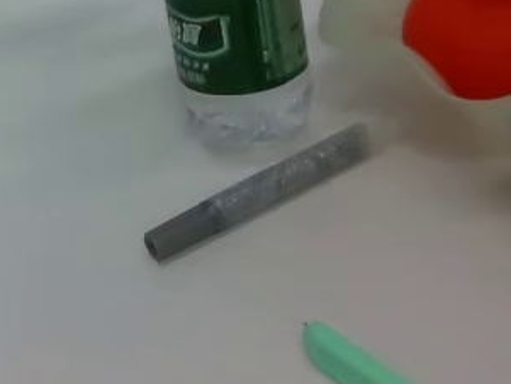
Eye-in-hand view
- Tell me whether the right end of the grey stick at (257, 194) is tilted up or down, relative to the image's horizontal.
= Up
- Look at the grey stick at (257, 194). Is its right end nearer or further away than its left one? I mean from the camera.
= Further away
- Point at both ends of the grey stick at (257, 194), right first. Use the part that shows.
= (371, 136) and (148, 250)
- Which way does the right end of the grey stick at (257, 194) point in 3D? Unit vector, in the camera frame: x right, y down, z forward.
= (0.79, -0.43, 0.44)
